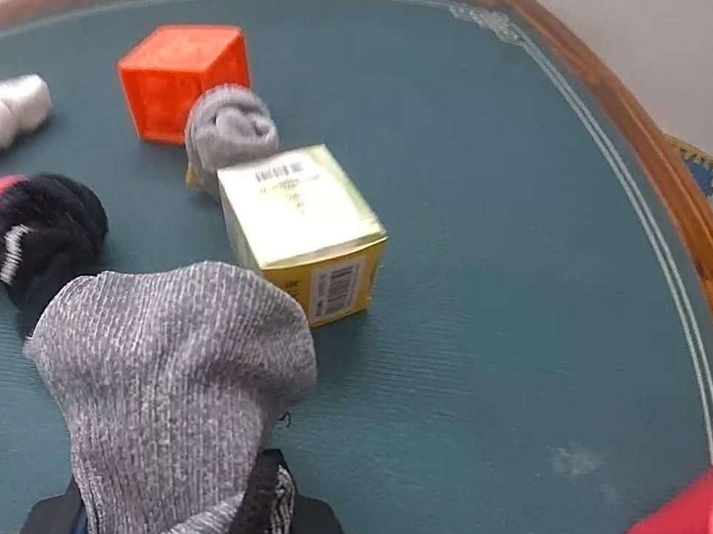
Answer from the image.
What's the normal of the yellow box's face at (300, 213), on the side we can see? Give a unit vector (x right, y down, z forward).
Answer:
(0.13, -0.60, -0.79)
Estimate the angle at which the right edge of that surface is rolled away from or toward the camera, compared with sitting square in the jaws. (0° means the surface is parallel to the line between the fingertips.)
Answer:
Toward the camera by 12°.
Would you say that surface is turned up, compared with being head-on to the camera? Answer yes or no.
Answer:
Yes.
